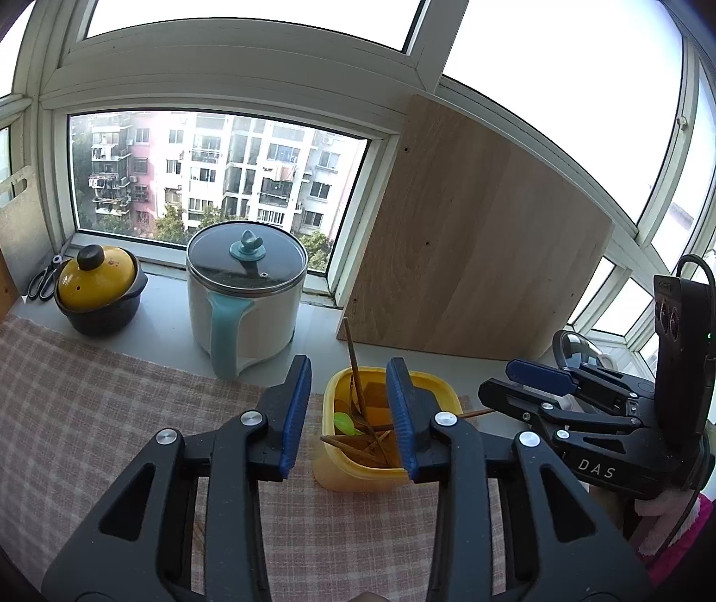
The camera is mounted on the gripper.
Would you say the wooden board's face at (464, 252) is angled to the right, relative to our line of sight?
Yes
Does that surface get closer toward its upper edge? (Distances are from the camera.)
Yes
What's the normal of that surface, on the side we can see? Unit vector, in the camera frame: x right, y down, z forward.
x=0.12, y=0.53, z=-0.84
